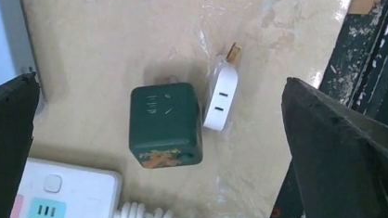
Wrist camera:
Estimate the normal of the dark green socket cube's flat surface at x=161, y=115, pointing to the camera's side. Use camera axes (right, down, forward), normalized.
[-0.15, -0.39, -0.91]
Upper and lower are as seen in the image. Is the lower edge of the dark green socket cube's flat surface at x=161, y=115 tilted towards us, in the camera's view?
Yes.
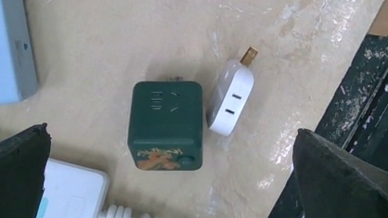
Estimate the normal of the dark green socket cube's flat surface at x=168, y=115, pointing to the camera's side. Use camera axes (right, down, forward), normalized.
[-0.03, -0.48, -0.88]
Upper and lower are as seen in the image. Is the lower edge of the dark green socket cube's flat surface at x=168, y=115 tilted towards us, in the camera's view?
Yes.
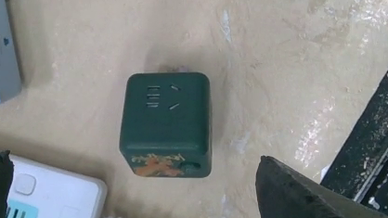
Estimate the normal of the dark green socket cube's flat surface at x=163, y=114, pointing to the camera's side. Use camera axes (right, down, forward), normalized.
[-0.09, -0.46, -0.89]
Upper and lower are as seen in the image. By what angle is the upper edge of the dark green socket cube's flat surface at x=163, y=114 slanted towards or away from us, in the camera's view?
Away by 27°.
